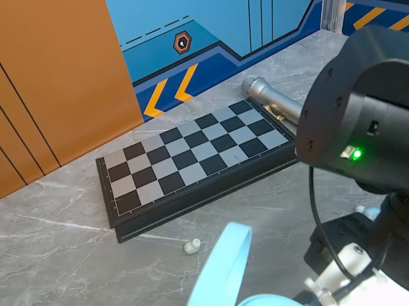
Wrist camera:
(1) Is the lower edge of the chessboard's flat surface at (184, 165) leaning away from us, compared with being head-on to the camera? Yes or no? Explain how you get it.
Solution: Normal (right, down, forward): [-0.14, -0.74, -0.65]
Result: no
